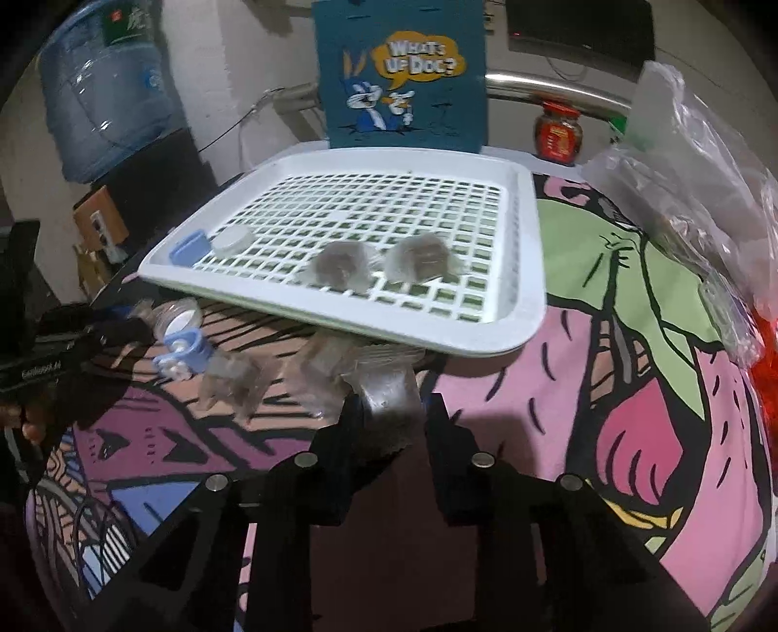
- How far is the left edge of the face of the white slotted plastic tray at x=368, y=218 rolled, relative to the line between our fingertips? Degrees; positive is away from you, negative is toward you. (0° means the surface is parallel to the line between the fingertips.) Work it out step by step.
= Normal (right, down, forward): [-0.09, -0.68, -0.73]
Line between the fingertips: [1.00, 0.00, 0.00]
Result: 5
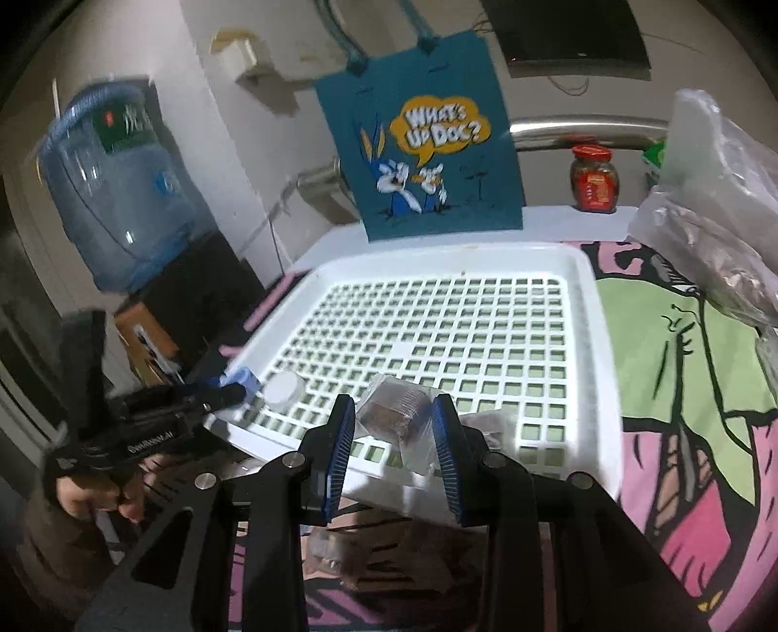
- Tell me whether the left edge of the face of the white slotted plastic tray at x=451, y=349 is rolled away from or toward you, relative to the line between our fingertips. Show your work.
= Normal (right, down, forward): [-0.31, -0.75, -0.58]
Line between the fingertips: [1.00, 0.00, 0.00]
Result: away
